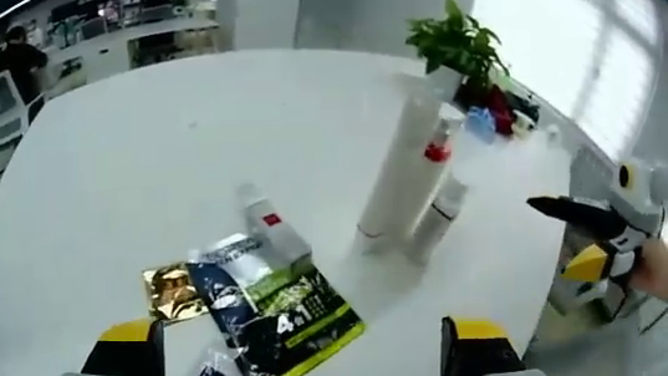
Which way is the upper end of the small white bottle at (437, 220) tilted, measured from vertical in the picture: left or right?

right

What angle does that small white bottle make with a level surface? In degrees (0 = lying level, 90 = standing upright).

88°

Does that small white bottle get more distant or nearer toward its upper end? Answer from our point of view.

nearer

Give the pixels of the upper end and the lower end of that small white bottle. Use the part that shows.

(460, 180) and (413, 259)

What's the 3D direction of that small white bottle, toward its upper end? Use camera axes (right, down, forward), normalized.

[0.18, -0.77, -0.61]

